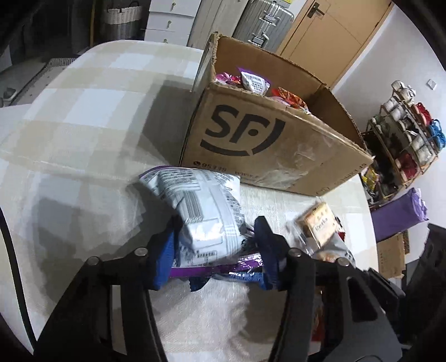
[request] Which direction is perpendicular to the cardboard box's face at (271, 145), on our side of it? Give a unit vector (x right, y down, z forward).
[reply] (-0.02, 0.90, -0.44)
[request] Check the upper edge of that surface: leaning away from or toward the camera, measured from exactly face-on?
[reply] Toward the camera.
